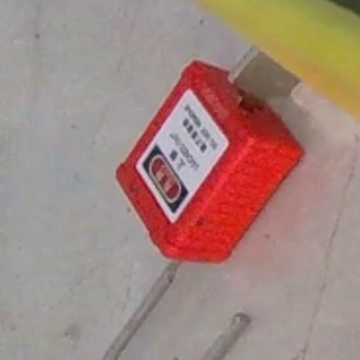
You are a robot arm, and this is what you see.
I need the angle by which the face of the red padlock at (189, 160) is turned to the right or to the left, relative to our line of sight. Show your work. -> Normal (right, down, forward): [-0.79, -0.18, -0.59]
Result: 53° left
